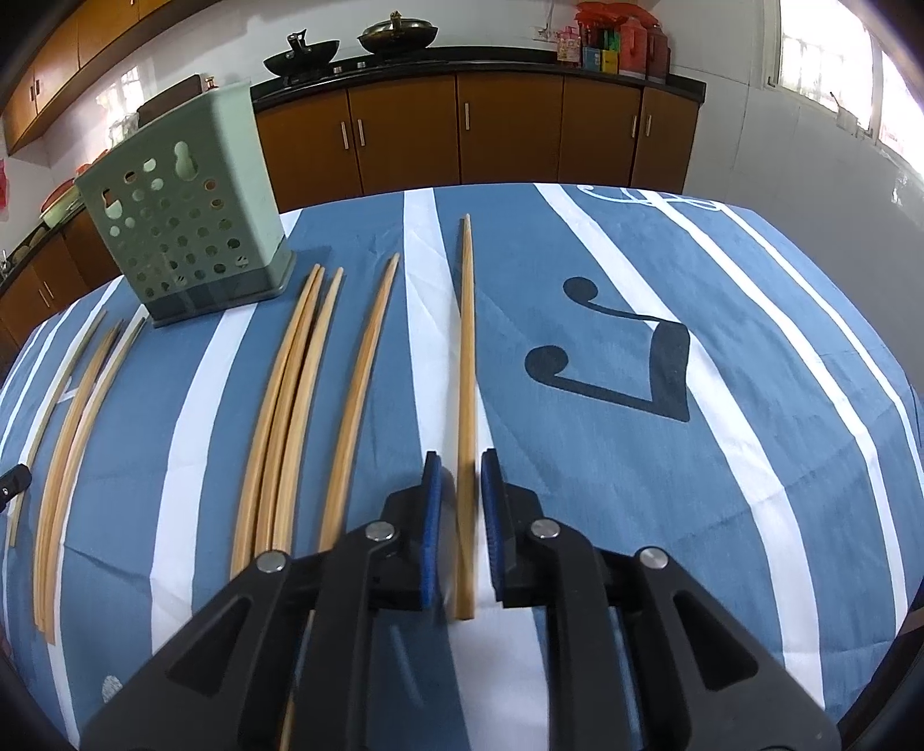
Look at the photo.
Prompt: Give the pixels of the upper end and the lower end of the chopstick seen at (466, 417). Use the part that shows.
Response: (467, 214) and (464, 619)

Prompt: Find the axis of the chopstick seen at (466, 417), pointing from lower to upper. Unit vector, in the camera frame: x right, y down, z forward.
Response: [0.01, -0.76, 0.65]

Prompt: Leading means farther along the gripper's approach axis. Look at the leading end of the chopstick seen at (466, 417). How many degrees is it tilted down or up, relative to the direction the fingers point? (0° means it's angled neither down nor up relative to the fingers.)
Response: up by 35°

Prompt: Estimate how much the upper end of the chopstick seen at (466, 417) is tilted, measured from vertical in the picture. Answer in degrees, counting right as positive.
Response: 0

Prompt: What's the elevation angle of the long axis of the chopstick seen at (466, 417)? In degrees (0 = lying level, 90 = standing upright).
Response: 0°

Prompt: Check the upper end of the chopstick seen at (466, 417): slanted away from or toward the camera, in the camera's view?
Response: away from the camera

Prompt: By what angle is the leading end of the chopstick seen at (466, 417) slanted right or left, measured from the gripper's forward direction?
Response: right by 1°

